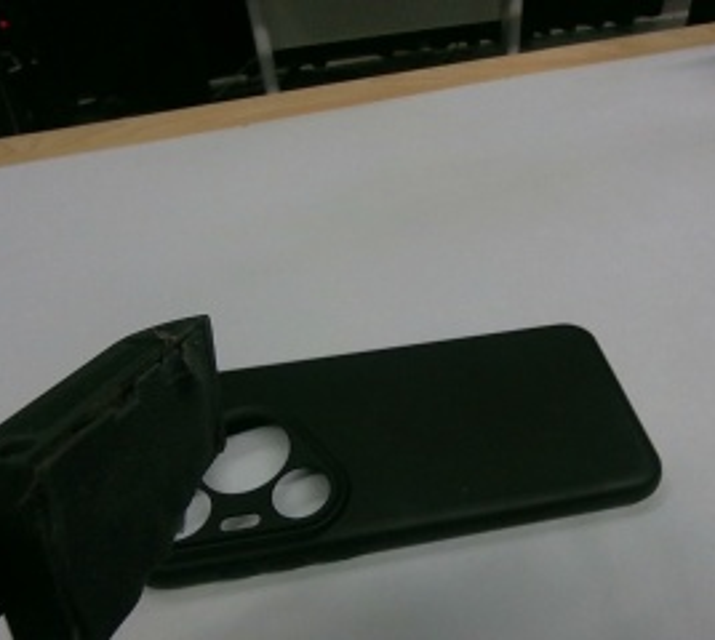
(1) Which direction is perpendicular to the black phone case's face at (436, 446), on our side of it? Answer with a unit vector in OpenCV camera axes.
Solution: x=-0.10, y=-0.72, z=-0.69
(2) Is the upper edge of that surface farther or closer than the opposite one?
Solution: farther
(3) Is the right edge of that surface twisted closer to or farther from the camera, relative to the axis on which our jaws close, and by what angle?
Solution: 0°
